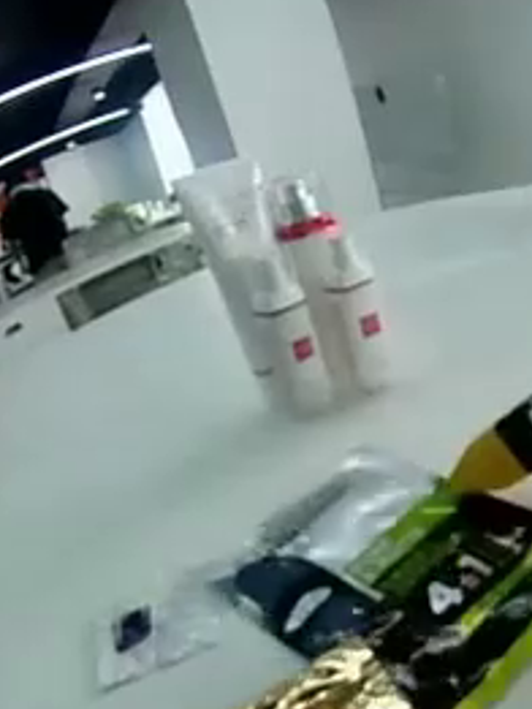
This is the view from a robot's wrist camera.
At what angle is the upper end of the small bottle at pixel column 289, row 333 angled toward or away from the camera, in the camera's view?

12 deg toward

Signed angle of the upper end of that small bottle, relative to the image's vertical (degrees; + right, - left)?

-18

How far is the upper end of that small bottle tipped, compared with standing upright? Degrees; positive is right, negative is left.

-1

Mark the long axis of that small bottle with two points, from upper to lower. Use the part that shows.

column 263, row 255 and column 314, row 413

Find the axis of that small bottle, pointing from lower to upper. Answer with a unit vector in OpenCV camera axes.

[-0.31, -0.92, -0.22]

